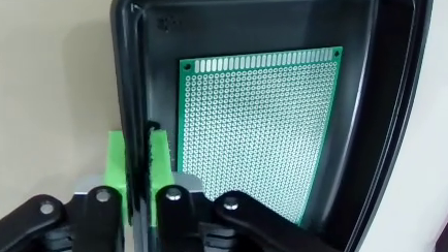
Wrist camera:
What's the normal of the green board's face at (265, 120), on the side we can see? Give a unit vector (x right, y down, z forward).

x=0.36, y=0.51, z=-0.78

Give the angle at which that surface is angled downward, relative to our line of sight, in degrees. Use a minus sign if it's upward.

34

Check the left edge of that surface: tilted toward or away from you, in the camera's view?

Toward.

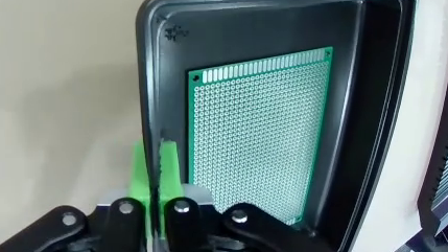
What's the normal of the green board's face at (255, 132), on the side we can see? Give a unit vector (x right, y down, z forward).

x=0.45, y=0.48, z=-0.75

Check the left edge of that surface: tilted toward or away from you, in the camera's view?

Toward.

